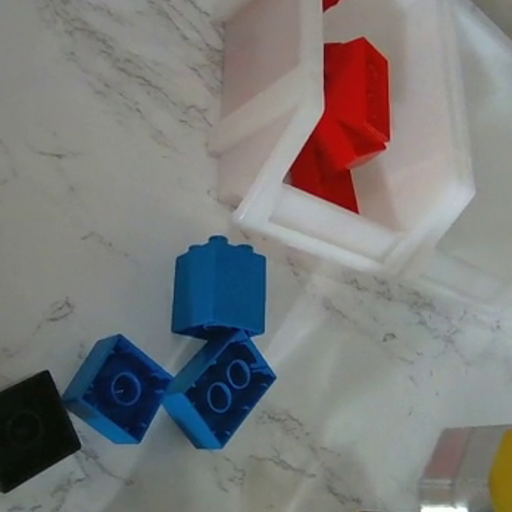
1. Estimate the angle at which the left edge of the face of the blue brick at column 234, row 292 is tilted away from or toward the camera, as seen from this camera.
40° toward
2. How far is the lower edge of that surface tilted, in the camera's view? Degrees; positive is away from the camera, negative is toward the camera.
-15
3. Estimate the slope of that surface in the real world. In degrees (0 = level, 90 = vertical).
1°
